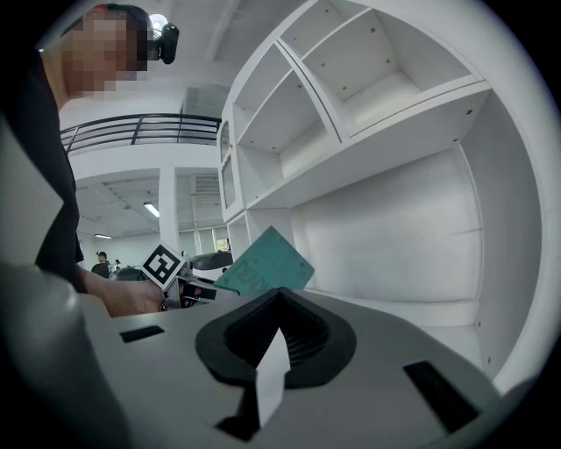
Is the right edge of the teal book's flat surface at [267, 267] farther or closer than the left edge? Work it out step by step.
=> Normal (right, down, forward): (0.41, -0.27, -0.87)
Result: Farther
